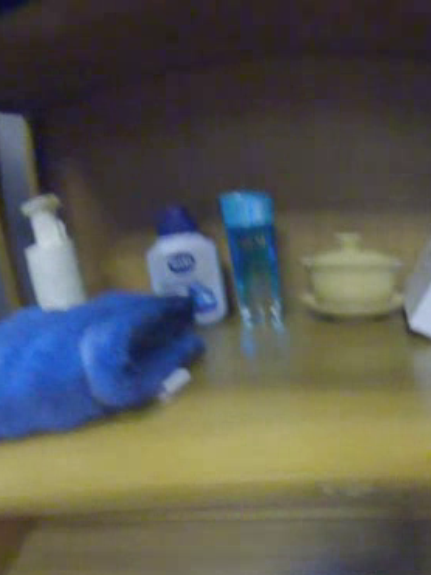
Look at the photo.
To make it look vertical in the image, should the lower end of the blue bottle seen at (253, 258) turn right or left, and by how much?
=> Turn it 8 deg left
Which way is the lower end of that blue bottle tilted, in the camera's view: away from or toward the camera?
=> Away from the camera
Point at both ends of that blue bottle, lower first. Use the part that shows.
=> (264, 330) and (243, 189)
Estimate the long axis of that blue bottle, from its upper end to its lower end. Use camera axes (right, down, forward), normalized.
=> [0.17, 0.95, 0.26]
